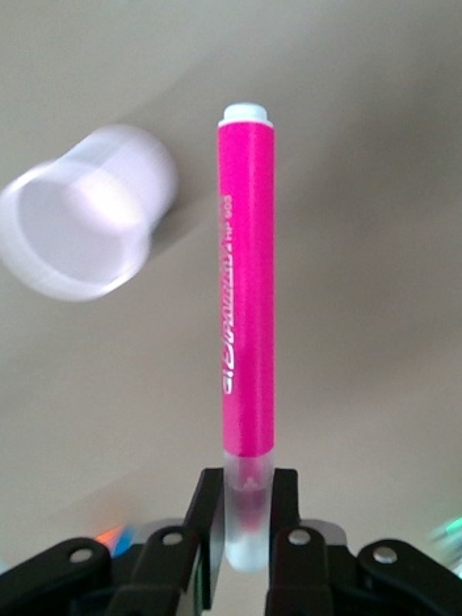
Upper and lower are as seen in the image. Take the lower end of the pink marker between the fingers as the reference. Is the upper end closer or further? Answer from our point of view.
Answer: Closer.
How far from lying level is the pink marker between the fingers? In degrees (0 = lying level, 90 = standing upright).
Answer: 21 degrees.
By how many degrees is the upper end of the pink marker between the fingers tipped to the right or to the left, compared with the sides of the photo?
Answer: 1 degree left.
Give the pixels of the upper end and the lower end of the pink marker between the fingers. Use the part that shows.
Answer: (242,104) and (251,570)
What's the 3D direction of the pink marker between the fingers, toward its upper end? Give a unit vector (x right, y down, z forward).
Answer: (-0.03, -0.97, -0.25)
